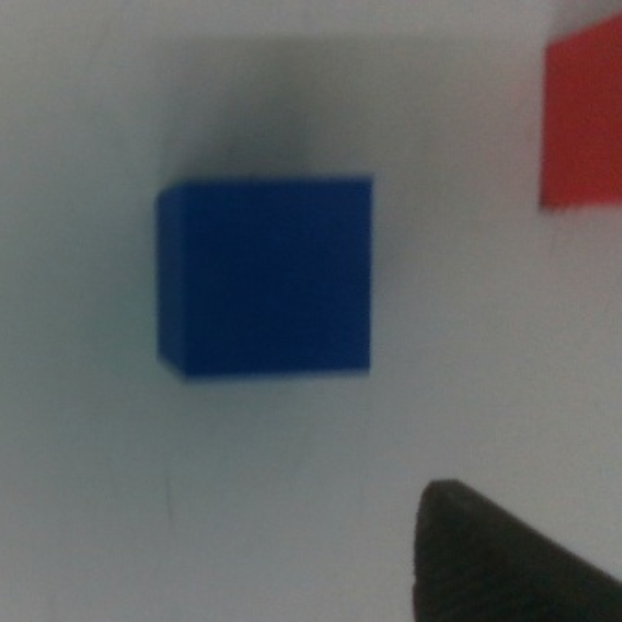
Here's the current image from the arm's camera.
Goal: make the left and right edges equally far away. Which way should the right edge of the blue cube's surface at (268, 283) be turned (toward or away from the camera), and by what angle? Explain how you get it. Normal (right, down, forward): (0.28, 0.05, -0.96)
Result: turn it toward the camera by 13°
